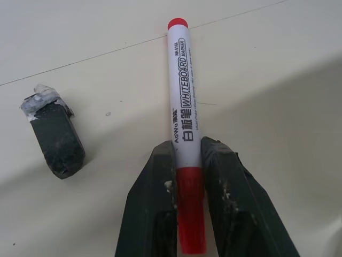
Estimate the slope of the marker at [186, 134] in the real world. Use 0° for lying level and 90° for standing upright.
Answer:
2°.
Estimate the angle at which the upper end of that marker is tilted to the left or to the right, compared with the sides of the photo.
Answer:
4° left.
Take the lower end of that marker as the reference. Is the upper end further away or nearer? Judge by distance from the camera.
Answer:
Further away.
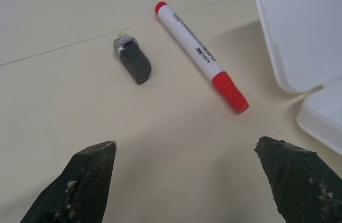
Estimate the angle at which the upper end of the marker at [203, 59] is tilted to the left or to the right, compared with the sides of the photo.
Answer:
39° left.
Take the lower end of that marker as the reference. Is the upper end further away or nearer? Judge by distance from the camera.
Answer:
Further away.
